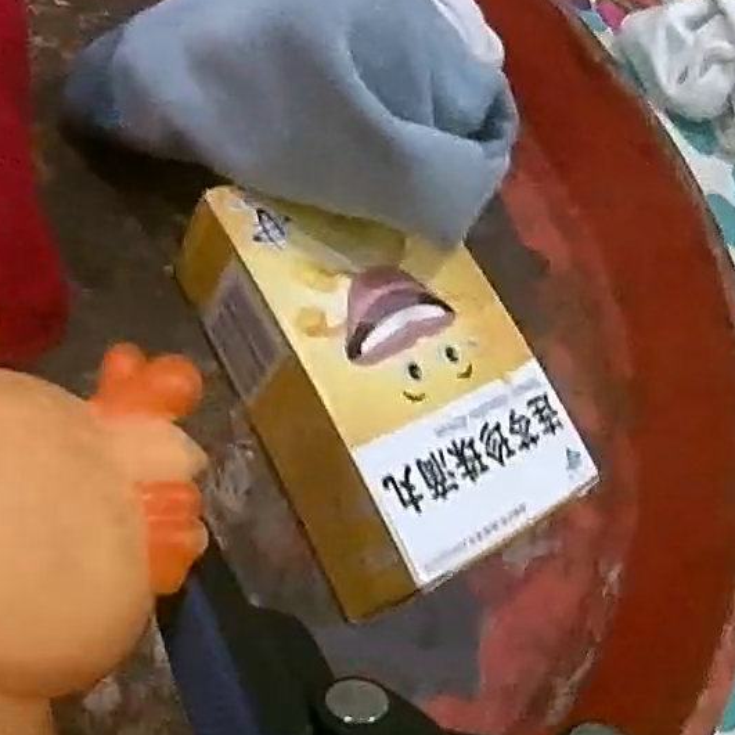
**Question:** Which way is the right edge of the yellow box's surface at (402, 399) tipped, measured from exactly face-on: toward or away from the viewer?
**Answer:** Away

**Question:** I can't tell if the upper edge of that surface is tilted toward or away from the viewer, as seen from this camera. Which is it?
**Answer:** Away

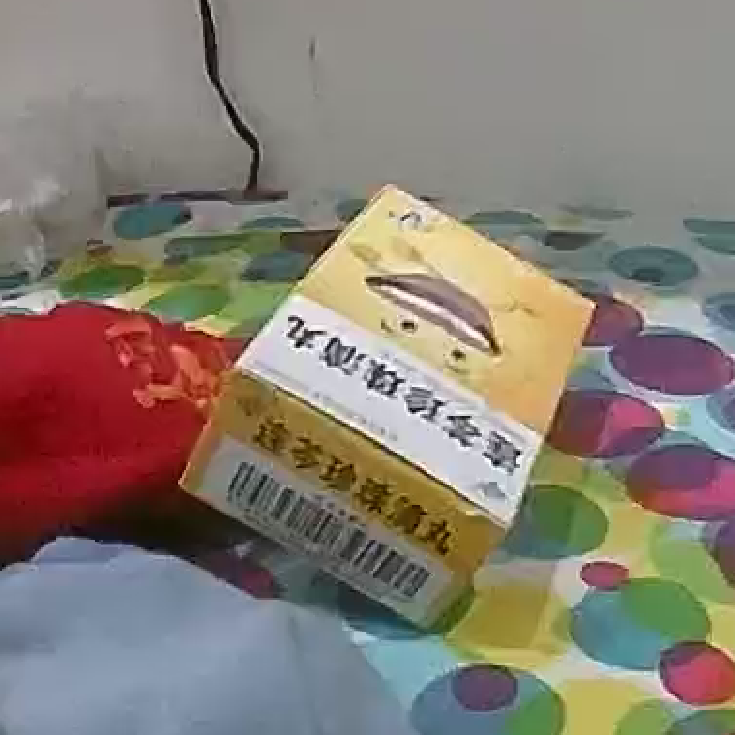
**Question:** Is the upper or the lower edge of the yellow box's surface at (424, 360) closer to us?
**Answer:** Lower

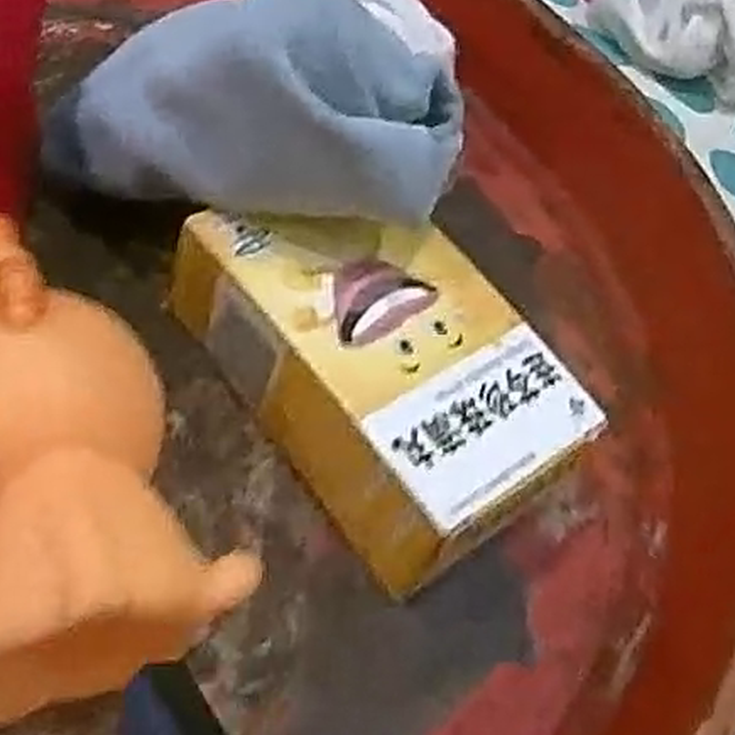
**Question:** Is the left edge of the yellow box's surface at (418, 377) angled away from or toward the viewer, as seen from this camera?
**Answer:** Toward

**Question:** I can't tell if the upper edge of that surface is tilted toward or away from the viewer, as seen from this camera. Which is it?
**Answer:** Away

